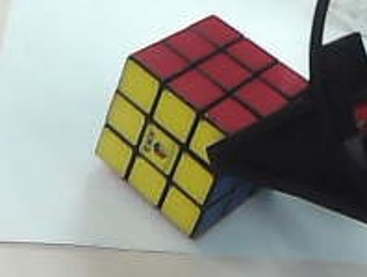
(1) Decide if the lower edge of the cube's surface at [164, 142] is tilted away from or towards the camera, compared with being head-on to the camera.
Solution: Away.
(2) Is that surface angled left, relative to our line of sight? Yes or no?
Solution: Yes.
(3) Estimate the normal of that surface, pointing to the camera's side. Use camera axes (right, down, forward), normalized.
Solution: (-0.66, 0.38, -0.65)
